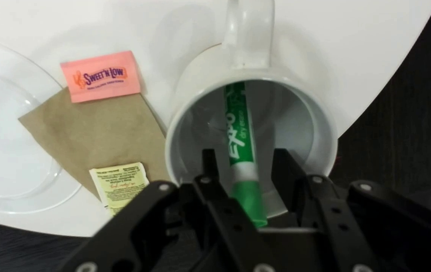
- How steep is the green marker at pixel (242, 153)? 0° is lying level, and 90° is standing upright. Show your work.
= Ends: upper (231, 83); lower (253, 227)
Axis, lower to upper (right, down, forward): (-0.09, -0.88, 0.46)
Up: (0.09, 0.46, -0.88)
Result: 55 degrees
